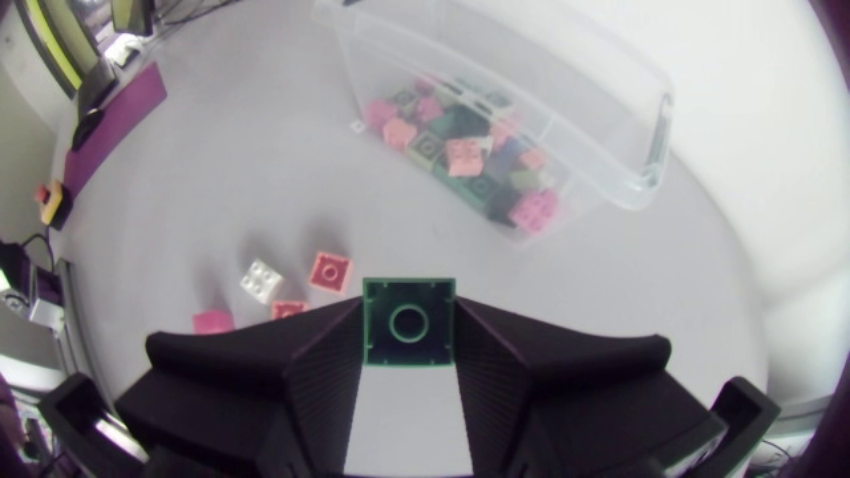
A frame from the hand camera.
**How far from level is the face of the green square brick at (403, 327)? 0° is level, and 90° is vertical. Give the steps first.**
Normal (right, down, forward): x=0.01, y=-0.06, z=-1.00
Up: x=0.07, y=-0.36, z=-0.93
Result: 18°

